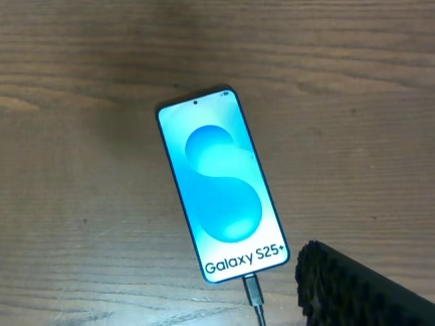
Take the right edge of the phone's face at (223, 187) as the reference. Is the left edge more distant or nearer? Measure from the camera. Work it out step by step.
Normal (right, down, forward): [0.15, -0.10, -0.98]
Result: Nearer.
